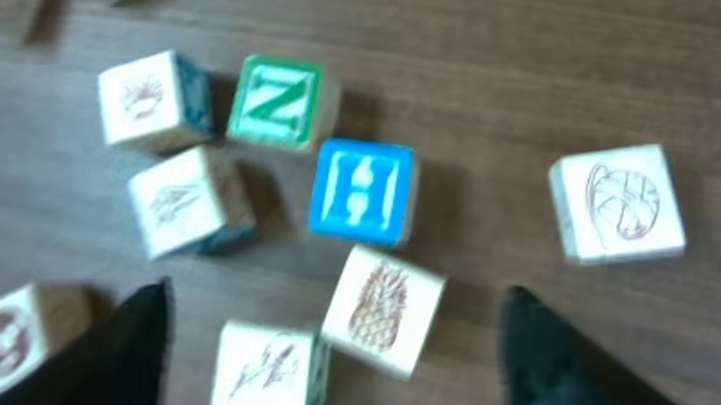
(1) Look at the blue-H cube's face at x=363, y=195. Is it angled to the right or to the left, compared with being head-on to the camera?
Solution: to the left
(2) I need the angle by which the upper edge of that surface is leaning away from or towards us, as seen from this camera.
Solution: away from us by 4°
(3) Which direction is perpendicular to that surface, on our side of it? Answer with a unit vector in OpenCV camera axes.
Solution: [-0.20, -0.06, -0.98]
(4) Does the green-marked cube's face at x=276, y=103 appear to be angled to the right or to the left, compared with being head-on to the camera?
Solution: to the left
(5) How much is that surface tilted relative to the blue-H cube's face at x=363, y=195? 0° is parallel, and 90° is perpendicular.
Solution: 1°
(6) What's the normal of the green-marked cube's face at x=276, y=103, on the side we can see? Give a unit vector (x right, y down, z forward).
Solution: [-0.20, -0.03, -0.98]
